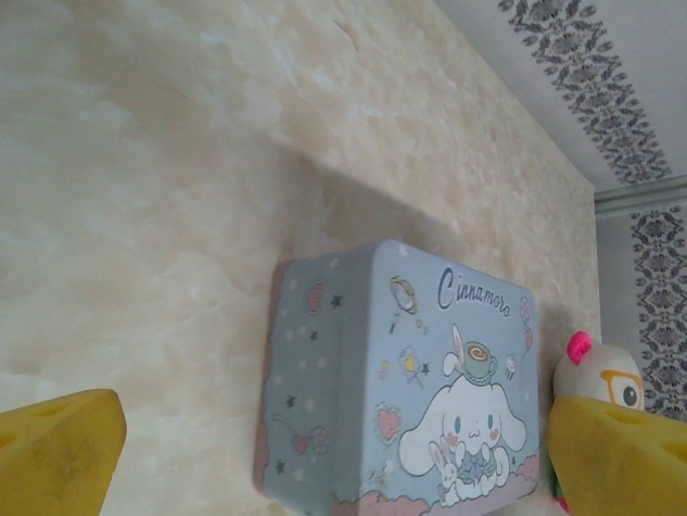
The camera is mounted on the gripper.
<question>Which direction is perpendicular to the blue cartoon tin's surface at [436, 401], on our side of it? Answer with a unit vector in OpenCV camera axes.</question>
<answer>[0.71, -0.10, -0.70]</answer>
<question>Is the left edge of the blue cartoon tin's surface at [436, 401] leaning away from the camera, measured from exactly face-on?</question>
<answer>No</answer>
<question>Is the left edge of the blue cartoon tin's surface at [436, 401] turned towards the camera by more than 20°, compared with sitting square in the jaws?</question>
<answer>Yes</answer>
